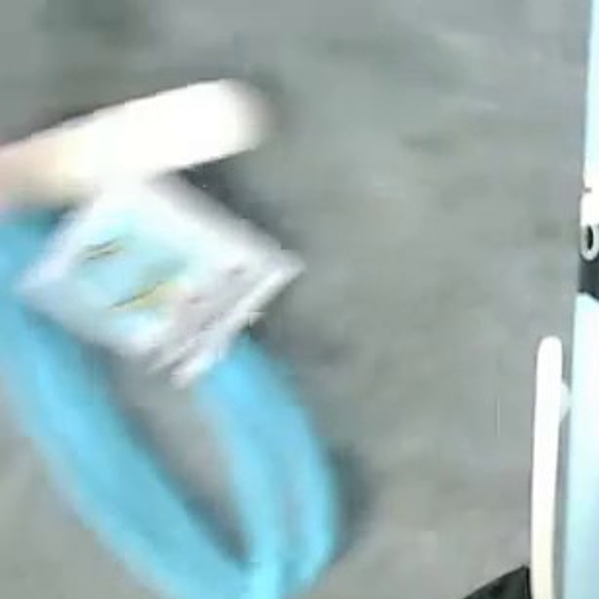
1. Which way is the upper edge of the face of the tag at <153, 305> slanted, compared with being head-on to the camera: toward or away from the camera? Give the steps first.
Normal (right, down, forward): (0.00, 0.49, -0.87)
Result: toward
